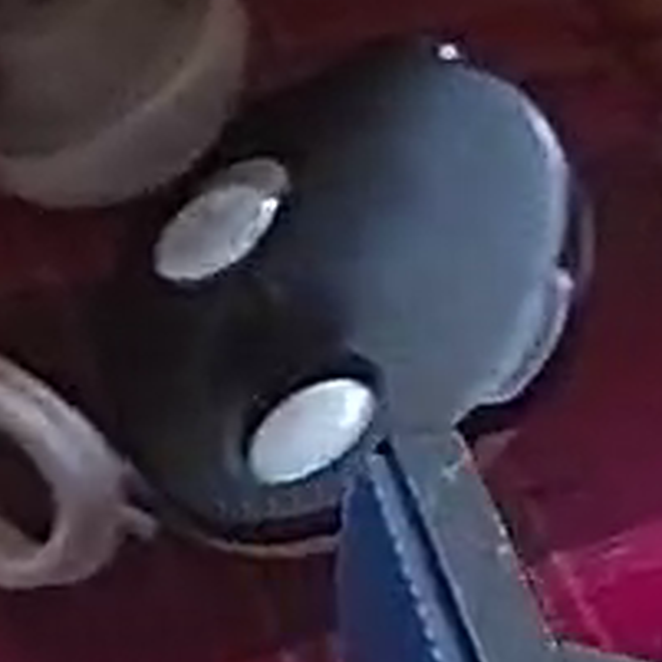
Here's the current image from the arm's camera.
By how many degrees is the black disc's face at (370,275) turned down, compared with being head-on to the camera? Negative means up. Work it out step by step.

Normal (right, down, forward): x=-0.37, y=-0.51, z=-0.78
Result: -34

